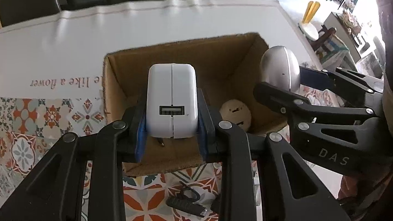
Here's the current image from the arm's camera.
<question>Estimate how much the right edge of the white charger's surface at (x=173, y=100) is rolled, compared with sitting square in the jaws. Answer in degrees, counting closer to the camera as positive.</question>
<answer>-1</answer>
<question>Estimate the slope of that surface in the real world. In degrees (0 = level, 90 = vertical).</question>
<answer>12 degrees</answer>
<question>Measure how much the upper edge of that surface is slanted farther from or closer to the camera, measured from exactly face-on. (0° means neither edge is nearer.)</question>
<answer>7 degrees farther</answer>
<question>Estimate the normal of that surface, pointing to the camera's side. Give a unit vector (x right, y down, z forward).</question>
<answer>(0.16, -0.06, -0.98)</answer>
